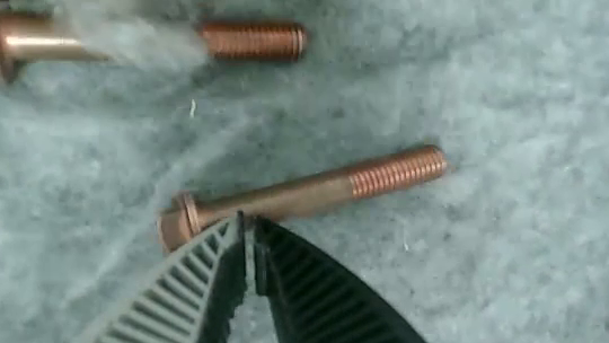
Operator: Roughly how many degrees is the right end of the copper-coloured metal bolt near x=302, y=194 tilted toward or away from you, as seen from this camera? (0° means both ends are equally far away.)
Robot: away by 6°
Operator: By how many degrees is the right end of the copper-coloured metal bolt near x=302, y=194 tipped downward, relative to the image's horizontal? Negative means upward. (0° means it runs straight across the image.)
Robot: -12
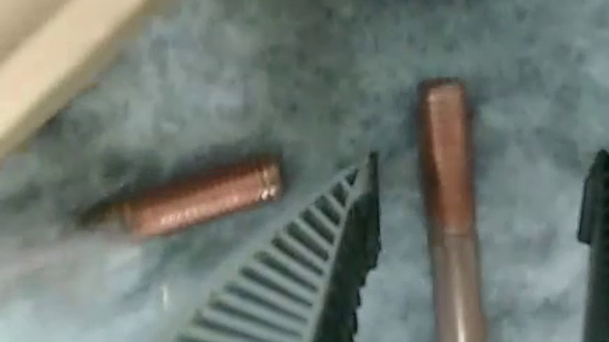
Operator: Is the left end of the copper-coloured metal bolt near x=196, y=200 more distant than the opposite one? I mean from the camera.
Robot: yes
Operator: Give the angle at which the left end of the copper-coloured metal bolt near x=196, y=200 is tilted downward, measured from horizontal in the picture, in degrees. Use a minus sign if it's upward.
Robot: 17
